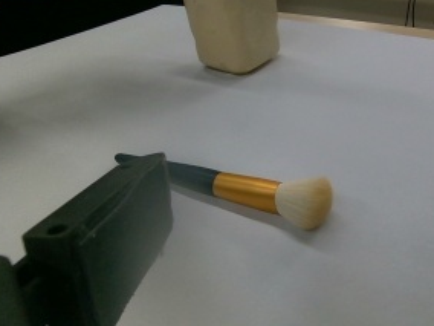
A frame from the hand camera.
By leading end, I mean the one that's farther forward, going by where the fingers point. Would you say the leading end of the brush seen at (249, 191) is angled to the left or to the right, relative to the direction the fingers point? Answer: Left
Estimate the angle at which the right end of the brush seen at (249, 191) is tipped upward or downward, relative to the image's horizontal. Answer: 13 degrees down
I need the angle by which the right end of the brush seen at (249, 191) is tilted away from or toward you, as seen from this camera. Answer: 37 degrees toward
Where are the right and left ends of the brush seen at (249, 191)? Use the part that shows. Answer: (330, 210) and (165, 171)
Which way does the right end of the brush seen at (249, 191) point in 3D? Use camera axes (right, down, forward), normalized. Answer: x=0.74, y=0.16, z=-0.65
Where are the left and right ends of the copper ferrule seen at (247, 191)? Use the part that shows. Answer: (213, 182) and (281, 199)
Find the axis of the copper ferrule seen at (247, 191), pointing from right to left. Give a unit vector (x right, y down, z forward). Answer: x=-0.80, y=-0.18, z=0.57
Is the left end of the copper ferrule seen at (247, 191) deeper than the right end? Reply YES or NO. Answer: YES
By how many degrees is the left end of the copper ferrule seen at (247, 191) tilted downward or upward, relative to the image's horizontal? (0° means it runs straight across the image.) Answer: 13 degrees up
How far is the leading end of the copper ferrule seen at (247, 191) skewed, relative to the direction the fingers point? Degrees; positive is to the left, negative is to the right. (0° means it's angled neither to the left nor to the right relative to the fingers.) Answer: 66
